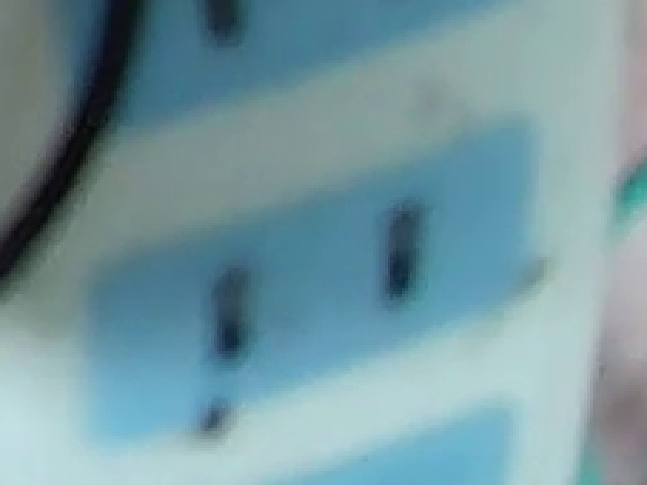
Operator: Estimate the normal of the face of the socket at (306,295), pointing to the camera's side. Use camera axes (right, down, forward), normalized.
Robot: x=0.30, y=0.51, z=-0.81
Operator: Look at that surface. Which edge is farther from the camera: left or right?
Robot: the right edge
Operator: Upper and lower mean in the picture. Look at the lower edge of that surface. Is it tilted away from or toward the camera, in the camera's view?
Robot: away from the camera
